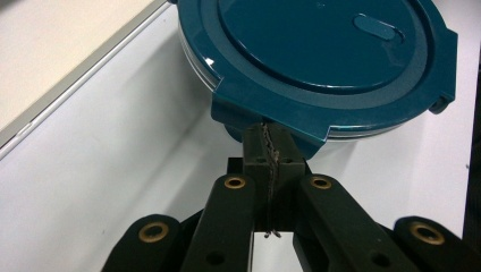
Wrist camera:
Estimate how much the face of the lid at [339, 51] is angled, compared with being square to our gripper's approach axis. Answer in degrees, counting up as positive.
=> 40
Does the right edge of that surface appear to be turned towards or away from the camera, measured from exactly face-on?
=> Away
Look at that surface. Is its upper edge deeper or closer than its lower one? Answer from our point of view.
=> Deeper
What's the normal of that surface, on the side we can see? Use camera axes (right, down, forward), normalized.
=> x=0.08, y=-0.38, z=-0.92
